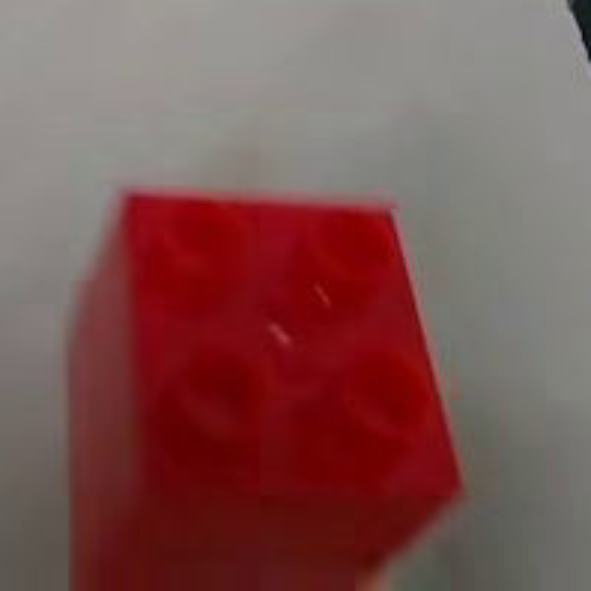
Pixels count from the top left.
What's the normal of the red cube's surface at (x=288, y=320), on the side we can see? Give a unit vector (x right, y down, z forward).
[0.22, -0.48, -0.85]

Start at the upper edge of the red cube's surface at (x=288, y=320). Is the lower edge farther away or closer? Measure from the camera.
closer

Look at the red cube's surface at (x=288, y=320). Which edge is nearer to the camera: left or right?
the left edge

